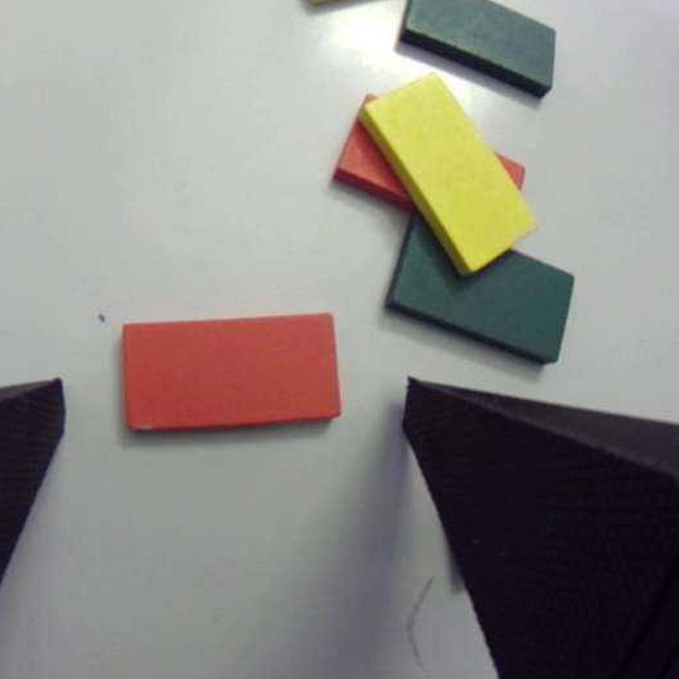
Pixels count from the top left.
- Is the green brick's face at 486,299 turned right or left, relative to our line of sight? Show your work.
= Normal (right, down, forward): x=0.23, y=-0.07, z=-0.97
Result: right
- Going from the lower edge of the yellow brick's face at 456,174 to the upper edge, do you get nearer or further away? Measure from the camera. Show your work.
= Normal (right, down, forward): x=0.24, y=-0.08, z=-0.97
Result: further away
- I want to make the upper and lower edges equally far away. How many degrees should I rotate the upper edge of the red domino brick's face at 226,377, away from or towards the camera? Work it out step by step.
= Normal (right, down, forward): x=0.21, y=-0.11, z=-0.97
Result: turn it towards the camera by 3°
